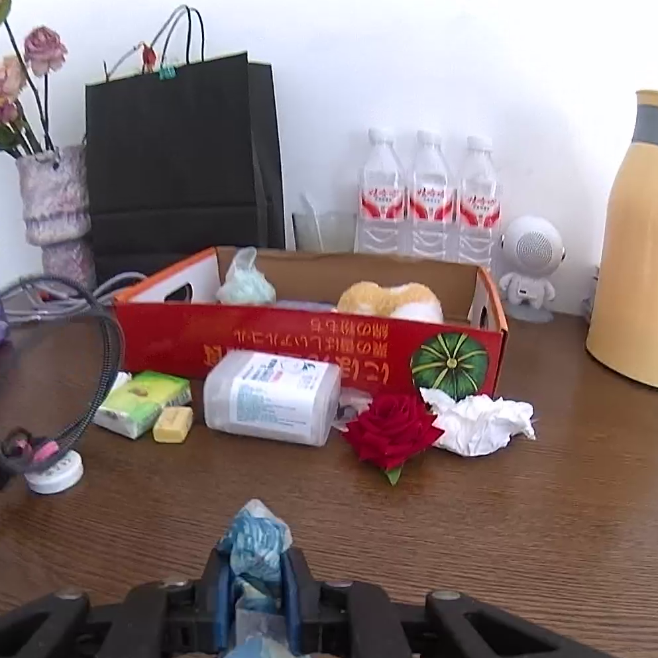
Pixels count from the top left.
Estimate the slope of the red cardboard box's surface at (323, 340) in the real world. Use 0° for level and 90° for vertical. 88 degrees
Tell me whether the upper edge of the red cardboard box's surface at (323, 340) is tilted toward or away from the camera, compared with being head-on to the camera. Toward
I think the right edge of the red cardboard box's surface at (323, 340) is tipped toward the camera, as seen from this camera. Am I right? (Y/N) Y
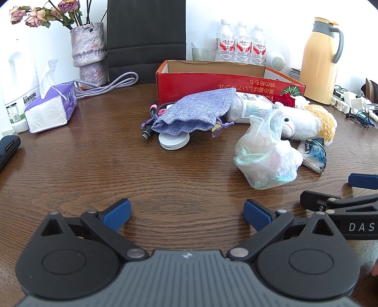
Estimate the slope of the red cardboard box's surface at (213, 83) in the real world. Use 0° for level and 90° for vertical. 88 degrees
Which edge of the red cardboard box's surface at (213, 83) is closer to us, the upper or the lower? Upper
